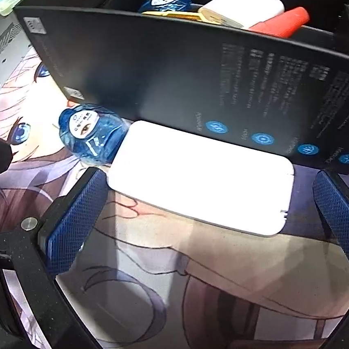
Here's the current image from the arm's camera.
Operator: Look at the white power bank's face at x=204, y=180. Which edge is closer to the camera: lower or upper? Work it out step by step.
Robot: Normal (right, down, forward): [-0.14, -0.28, -0.95]
Result: The lower edge
